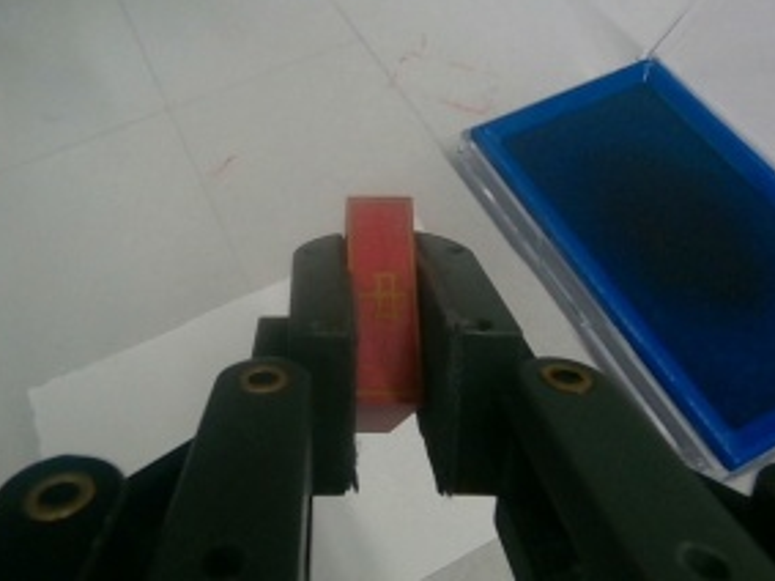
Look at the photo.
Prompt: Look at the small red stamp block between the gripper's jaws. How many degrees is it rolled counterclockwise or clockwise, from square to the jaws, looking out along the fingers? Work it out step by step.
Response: Ends: upper (378, 197); lower (391, 431)
Axis, lower to upper (right, down, forward): (-0.05, -0.92, 0.38)
Fingers: (-0.10, -0.37, 0.92)
Result: Counterclockwise by 1 deg

